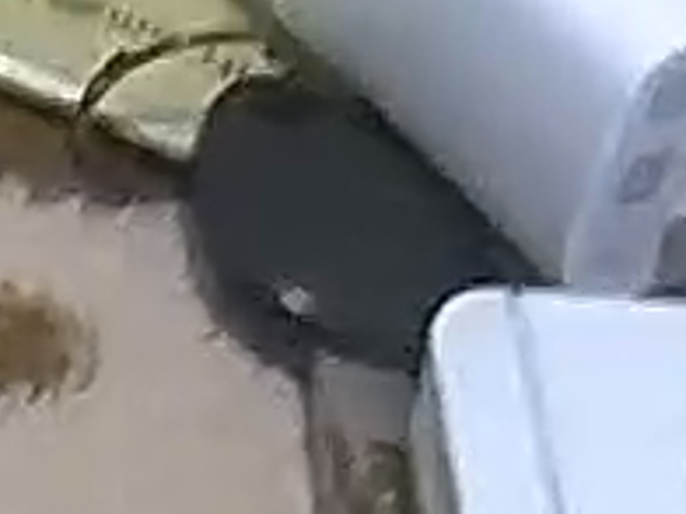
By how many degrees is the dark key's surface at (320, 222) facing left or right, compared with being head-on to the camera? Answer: right by 10 degrees
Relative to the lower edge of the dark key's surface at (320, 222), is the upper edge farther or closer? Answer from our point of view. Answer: farther
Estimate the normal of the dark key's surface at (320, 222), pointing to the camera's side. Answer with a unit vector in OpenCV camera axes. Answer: (0.14, -0.64, -0.75)
